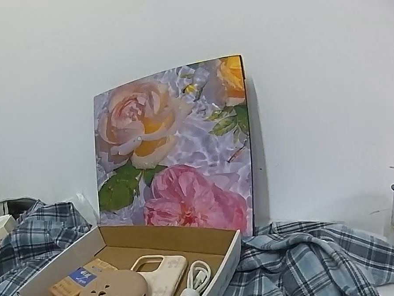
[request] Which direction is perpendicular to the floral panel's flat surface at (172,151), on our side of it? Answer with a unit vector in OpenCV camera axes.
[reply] x=-0.42, y=-0.15, z=-0.89
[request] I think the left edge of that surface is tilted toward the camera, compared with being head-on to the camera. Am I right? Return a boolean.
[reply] False
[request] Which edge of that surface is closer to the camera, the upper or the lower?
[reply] Lower.
